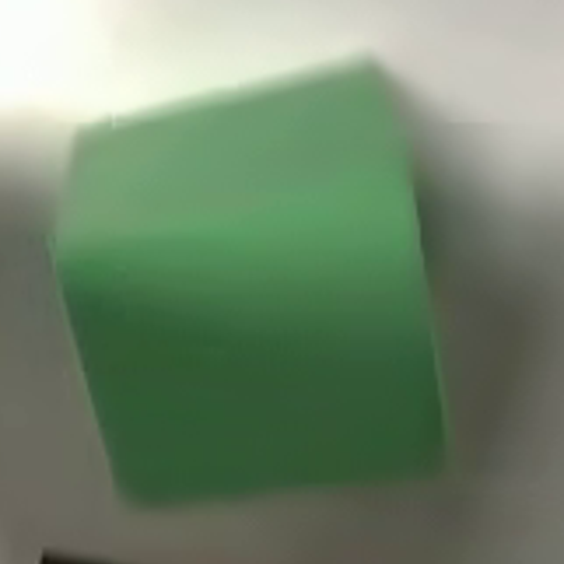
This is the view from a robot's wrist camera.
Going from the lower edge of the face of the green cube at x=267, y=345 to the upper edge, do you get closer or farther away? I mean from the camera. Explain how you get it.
Normal (right, down, forward): (0.04, 0.46, -0.89)
Result: Closer
